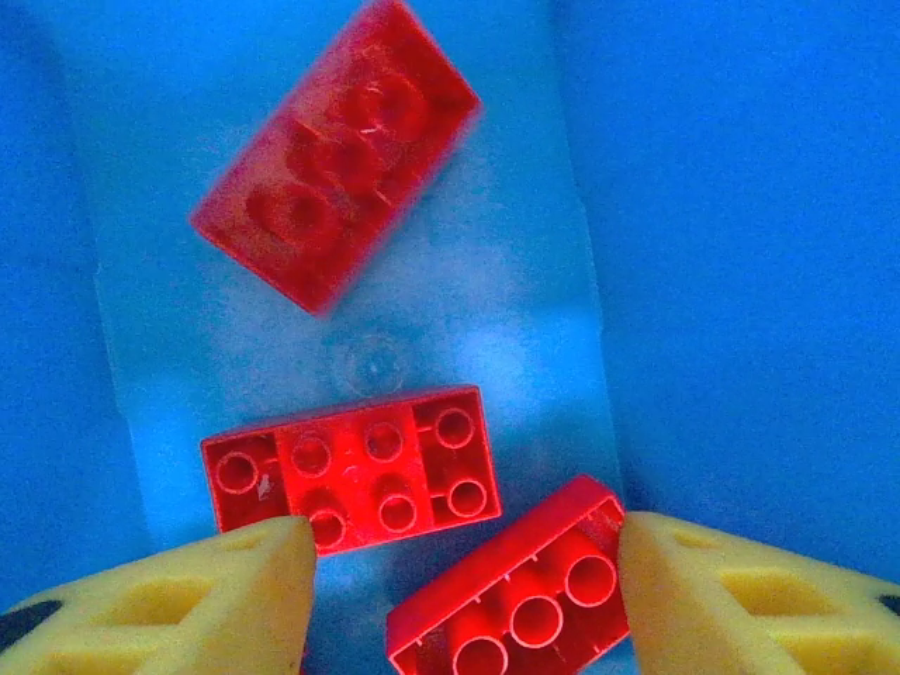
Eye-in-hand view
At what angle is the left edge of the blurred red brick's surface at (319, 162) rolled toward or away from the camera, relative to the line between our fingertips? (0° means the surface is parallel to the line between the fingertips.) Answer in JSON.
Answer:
{"direction": "toward", "degrees": 10}
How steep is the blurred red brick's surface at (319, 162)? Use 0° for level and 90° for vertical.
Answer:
8 deg
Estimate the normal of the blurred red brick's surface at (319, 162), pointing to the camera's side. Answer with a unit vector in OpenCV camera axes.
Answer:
x=0.15, y=0.14, z=-0.98
